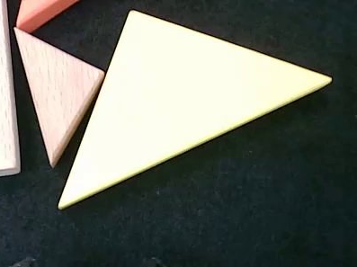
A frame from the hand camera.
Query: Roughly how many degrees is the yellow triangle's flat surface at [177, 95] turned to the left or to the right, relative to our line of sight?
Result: 12° right
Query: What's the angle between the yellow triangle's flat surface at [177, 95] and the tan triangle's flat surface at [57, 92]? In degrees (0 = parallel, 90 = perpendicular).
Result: 3°
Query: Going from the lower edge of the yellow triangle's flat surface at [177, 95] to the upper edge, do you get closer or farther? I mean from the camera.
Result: Farther
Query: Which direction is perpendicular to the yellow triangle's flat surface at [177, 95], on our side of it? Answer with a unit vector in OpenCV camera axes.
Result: x=0.20, y=-0.30, z=-0.93
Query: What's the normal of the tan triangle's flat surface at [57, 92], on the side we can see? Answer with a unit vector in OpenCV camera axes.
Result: x=0.21, y=-0.26, z=-0.94
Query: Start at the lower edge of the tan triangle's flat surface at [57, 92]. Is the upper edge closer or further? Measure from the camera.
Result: Further
